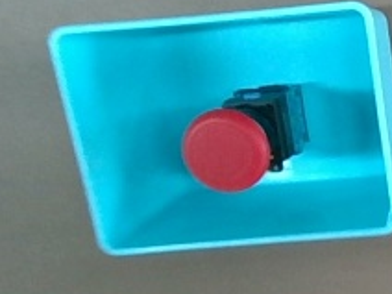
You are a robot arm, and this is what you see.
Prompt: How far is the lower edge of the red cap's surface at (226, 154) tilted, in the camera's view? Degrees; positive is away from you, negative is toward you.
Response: 16

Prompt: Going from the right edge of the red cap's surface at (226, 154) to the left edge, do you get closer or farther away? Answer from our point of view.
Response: Farther away

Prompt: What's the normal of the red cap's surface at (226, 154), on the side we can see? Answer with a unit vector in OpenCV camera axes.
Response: (-0.32, 0.26, -0.91)

